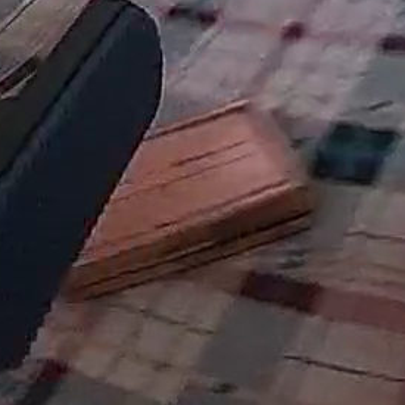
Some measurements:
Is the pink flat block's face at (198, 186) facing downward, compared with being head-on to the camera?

No

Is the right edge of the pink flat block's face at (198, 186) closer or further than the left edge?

Closer

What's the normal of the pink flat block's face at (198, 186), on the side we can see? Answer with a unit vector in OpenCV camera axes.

[-0.25, -0.66, -0.71]

